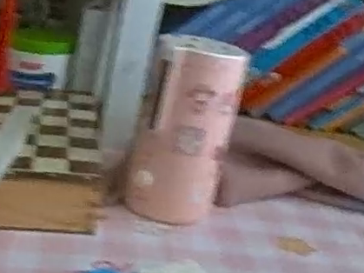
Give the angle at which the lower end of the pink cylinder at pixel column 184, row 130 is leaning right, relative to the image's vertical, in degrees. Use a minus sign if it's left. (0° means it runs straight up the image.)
-13

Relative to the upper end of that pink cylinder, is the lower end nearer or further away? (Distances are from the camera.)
Further away.

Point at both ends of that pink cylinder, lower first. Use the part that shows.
column 163, row 222 and column 207, row 38

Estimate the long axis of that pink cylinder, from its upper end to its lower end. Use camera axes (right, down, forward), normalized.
x=-0.20, y=0.93, z=0.29

